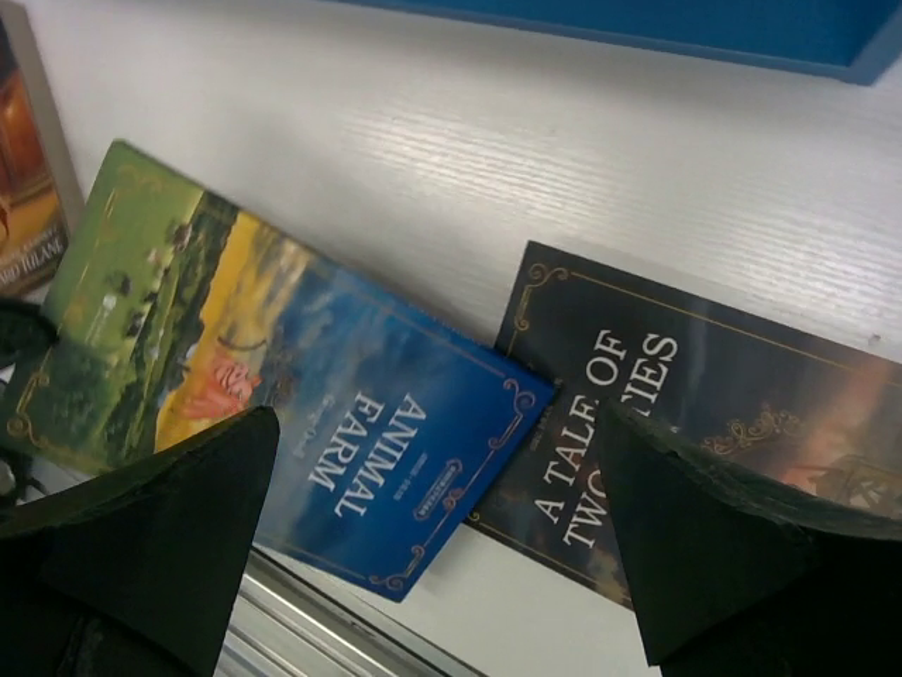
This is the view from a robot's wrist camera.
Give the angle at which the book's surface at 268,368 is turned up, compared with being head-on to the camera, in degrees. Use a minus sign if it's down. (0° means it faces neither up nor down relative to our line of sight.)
-21
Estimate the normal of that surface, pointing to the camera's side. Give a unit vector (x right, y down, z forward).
(0.02, 0.30, -0.95)
